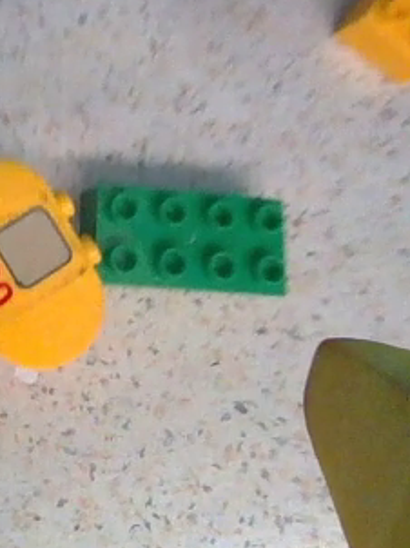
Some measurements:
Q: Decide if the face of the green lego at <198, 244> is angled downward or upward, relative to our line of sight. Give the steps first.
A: Normal (right, down, forward): [0.43, -0.09, -0.90]
Result: Up
